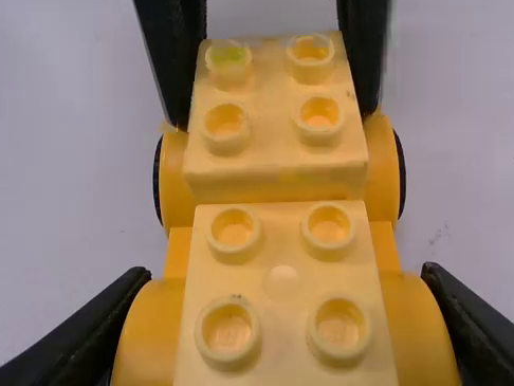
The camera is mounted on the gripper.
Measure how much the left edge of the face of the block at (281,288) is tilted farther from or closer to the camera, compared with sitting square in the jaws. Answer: farther by 1 degree
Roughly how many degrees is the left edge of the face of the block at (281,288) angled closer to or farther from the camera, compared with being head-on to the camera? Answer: farther by 2 degrees
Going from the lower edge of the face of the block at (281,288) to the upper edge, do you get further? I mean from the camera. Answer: yes
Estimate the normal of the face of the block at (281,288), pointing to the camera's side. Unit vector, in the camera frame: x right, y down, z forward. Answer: [-0.08, -0.59, -0.81]
